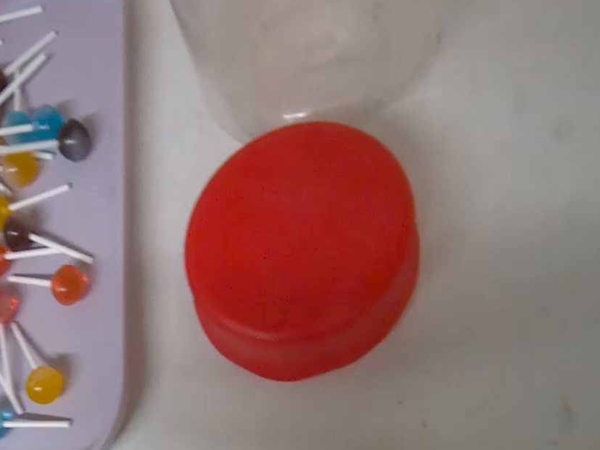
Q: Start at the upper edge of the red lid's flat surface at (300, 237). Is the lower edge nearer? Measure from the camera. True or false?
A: True
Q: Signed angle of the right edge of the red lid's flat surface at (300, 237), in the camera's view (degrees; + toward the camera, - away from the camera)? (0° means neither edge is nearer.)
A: 4
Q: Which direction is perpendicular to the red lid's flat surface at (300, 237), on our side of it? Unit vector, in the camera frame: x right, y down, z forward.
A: x=-0.07, y=-0.39, z=-0.92
